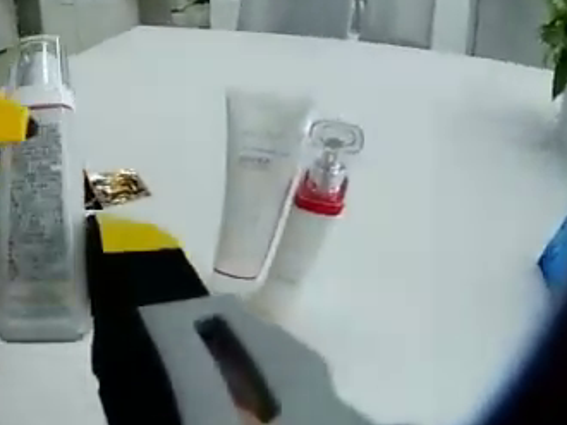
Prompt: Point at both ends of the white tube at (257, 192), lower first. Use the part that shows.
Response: (231, 289) and (272, 92)

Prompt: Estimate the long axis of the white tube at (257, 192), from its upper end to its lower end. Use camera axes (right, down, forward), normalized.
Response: (-0.18, 0.81, 0.55)

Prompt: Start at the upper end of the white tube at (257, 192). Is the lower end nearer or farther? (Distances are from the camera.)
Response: farther

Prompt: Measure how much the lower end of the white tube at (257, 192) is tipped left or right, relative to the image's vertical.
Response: 12° left

